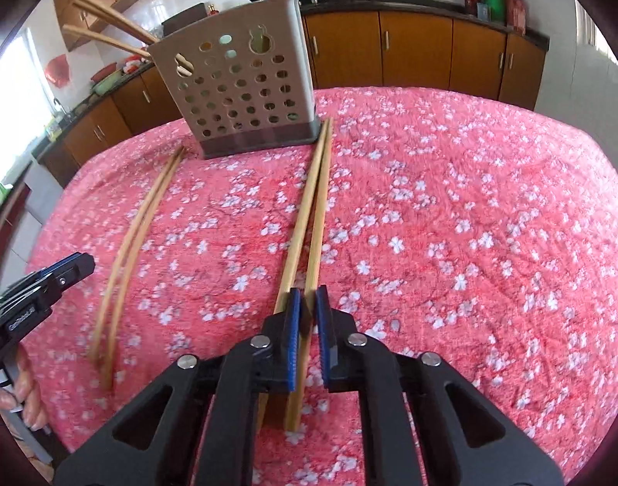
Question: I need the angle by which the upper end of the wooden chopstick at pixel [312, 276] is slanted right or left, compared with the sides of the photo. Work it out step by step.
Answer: Ends: upper [330, 118]; lower [292, 431]
Result: right by 7 degrees

